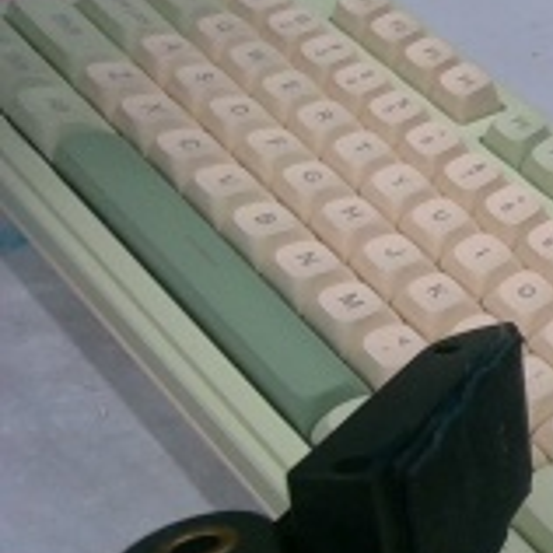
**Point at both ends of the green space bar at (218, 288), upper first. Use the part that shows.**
(71, 136) and (338, 414)

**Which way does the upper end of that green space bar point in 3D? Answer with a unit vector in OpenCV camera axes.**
[-0.49, -0.56, 0.67]

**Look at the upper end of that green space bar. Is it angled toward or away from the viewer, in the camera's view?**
away from the viewer

